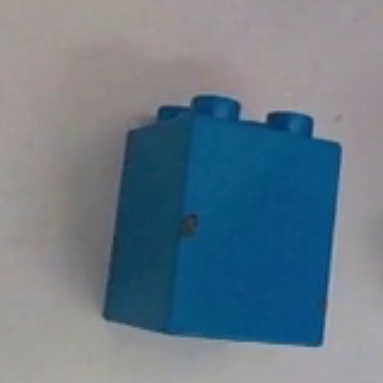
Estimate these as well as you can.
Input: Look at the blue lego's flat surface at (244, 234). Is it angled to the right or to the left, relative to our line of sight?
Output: right
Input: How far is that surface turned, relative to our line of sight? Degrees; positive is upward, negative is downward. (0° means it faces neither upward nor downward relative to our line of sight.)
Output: 0
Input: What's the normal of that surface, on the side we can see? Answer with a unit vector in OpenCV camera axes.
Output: [0.41, -0.04, -0.91]
